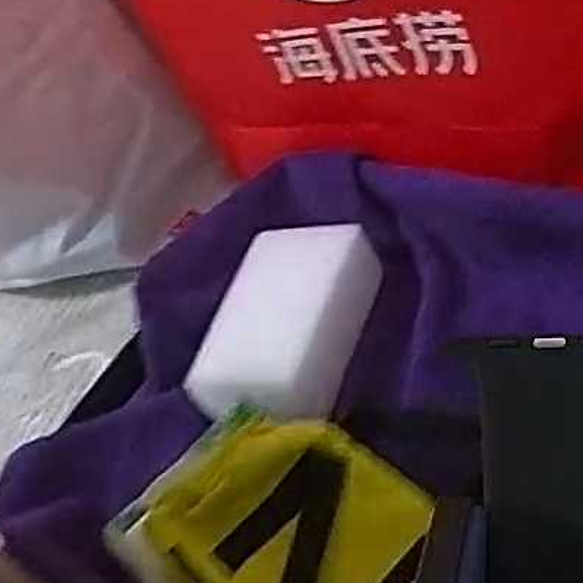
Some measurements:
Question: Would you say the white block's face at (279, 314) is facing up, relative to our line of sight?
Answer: yes

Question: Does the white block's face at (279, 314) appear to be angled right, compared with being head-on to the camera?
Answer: no

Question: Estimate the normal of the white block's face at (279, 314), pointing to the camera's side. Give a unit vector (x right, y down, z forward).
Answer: x=-0.43, y=-0.65, z=-0.62

